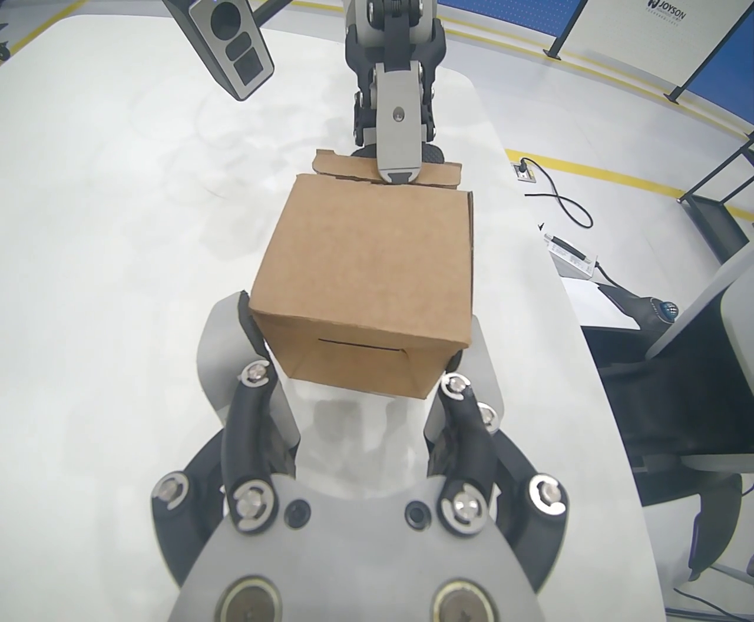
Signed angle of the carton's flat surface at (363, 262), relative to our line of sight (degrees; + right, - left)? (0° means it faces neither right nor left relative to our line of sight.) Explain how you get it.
Normal (right, down, forward): (0.08, -0.45, -0.89)
Result: 2
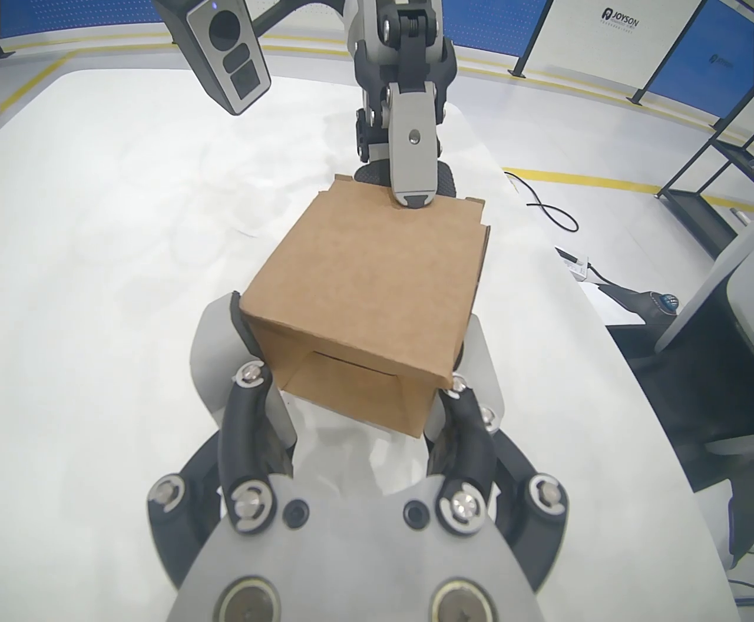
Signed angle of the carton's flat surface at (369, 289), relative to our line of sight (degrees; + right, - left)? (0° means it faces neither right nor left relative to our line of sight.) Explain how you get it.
Normal (right, down, forward): (0.04, -0.59, -0.80)
Result: 1
